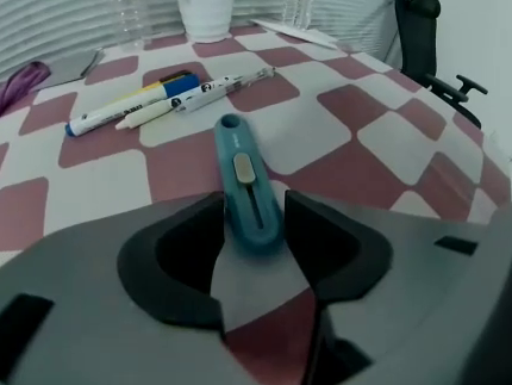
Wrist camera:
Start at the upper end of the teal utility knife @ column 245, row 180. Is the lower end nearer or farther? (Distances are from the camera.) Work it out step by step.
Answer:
Ends: lower column 264, row 252; upper column 229, row 114
Axis, upper to lower (right, down, forward): [0.25, 0.91, -0.32]
Result: Nearer
